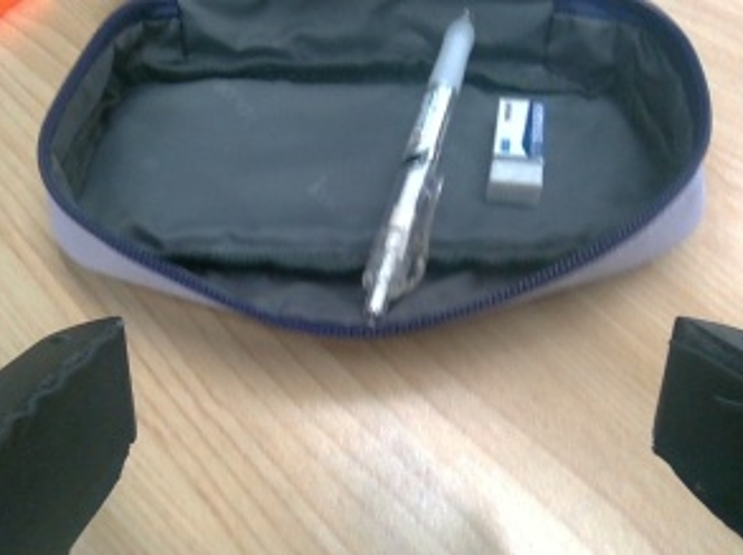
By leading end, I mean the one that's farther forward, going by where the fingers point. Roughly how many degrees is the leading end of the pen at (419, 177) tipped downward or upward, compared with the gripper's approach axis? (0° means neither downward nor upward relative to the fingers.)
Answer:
upward by 45 degrees
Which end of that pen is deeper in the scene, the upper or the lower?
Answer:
the upper end
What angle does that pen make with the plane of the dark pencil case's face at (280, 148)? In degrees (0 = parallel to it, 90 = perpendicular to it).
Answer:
3 degrees
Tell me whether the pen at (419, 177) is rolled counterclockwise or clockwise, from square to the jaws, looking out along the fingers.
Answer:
clockwise
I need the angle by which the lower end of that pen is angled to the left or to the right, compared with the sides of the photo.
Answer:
to the left by 15 degrees
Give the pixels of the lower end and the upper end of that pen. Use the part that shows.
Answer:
(380, 324) and (463, 10)
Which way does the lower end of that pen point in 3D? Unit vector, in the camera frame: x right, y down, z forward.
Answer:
(-0.24, 0.83, -0.50)
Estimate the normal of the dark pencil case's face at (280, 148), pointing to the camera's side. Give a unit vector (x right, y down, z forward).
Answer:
(0.09, -0.54, -0.84)
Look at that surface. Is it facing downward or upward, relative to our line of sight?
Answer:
upward
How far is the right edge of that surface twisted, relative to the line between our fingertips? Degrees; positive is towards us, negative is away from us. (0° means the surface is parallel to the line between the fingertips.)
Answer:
-2
